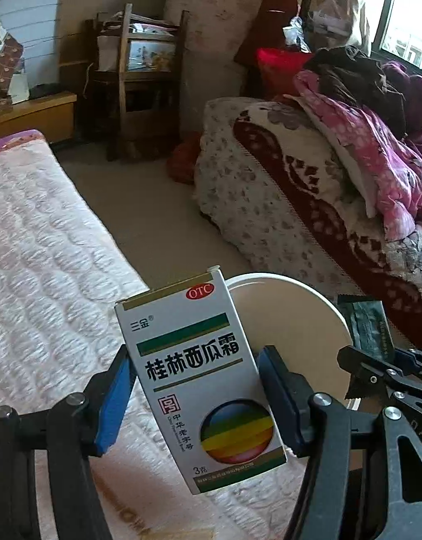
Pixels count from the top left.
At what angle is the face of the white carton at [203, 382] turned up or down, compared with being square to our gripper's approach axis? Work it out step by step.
Normal (right, down, forward): [0.08, -0.30, -0.95]
Fingers: [-0.07, -0.21, 0.98]
Result: 29 degrees up

